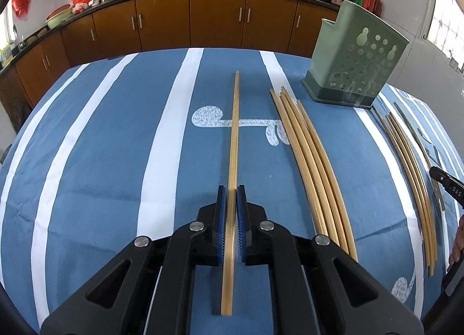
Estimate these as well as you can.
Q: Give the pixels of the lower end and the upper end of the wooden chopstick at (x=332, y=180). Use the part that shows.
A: (x=354, y=262) and (x=297, y=101)
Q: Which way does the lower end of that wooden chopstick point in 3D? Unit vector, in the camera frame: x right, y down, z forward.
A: [0.07, 0.85, -0.53]
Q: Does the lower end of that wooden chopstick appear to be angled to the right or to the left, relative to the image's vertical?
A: right
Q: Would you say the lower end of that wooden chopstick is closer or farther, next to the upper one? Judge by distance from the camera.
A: closer
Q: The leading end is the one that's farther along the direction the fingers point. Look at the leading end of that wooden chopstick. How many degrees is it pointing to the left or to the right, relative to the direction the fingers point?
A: 5 degrees left
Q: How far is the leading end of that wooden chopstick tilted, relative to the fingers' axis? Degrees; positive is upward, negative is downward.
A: 36
